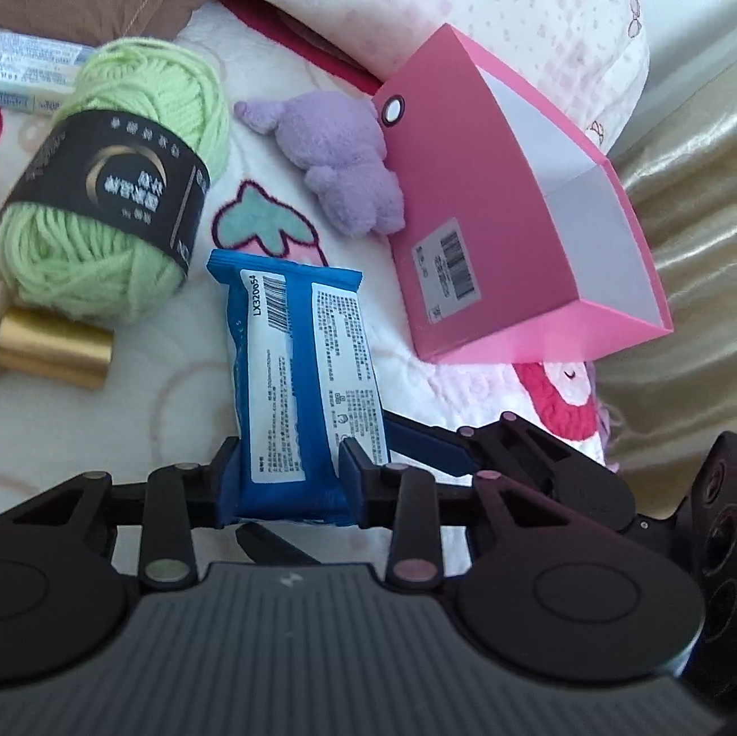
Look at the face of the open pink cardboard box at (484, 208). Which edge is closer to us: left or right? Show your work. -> Normal (right, down, forward): x=-0.78, y=0.00, z=-0.63
Result: Right.
